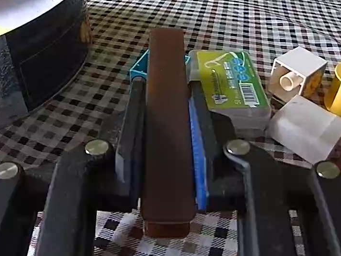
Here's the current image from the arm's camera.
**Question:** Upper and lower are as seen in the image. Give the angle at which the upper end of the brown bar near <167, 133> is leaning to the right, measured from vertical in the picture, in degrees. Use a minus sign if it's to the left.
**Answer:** -2

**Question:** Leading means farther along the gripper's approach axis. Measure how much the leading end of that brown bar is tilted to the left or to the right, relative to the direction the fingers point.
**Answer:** to the left by 1°

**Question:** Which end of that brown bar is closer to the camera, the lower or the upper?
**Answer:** the lower end

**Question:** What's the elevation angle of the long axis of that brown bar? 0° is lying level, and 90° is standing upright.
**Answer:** 9°

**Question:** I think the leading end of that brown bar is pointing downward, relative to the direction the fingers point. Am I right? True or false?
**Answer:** false

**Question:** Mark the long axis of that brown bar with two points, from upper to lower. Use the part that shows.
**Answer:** <164, 28> and <170, 237>

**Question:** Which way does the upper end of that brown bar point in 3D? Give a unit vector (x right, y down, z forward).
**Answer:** x=-0.03, y=-0.83, z=0.55

